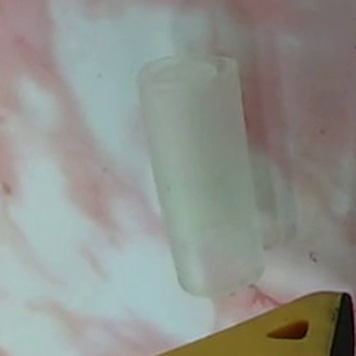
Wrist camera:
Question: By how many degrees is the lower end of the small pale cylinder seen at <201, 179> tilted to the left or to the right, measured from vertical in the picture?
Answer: 9 degrees to the right.

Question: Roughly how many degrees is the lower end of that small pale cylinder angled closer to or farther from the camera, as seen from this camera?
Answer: 30 degrees farther from the camera.

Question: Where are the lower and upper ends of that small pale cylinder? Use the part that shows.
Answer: <223, 297> and <184, 58>

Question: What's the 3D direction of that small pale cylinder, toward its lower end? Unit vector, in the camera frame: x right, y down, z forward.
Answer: [0.14, 0.87, 0.48]

